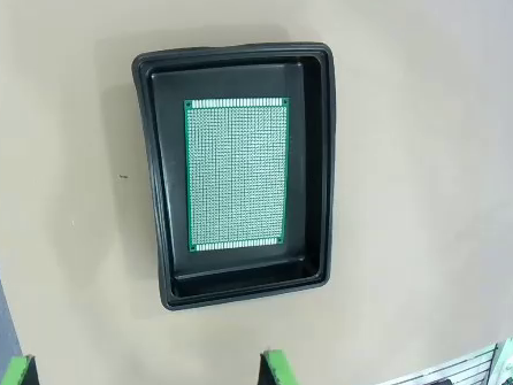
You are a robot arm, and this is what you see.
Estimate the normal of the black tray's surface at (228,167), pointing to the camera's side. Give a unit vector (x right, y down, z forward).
(0.29, 0.31, -0.90)
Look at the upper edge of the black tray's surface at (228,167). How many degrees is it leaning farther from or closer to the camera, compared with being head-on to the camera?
15 degrees closer
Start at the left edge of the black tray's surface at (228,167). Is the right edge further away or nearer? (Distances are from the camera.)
further away
